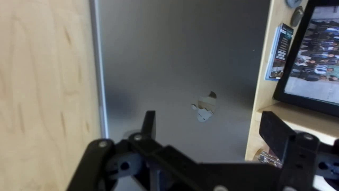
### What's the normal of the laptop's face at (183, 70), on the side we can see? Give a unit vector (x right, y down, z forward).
(0.60, 0.25, -0.76)

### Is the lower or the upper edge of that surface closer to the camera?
The upper edge

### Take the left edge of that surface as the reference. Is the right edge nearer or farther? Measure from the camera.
Farther

